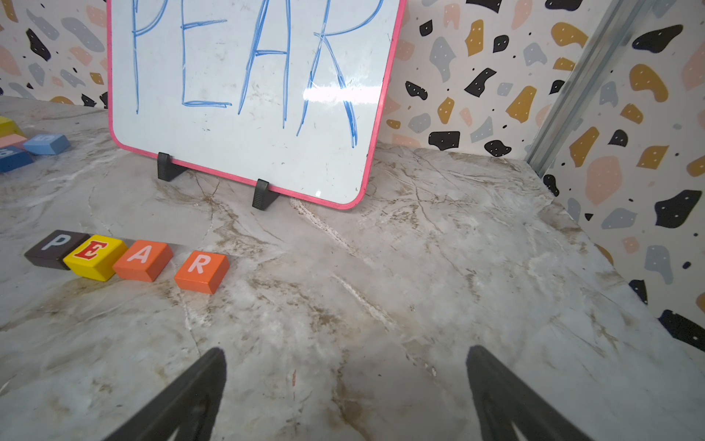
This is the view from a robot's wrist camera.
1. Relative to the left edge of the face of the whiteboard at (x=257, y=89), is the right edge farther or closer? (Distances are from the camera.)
Closer
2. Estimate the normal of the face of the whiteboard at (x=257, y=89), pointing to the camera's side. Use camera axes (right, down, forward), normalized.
[-0.21, 0.18, -0.96]
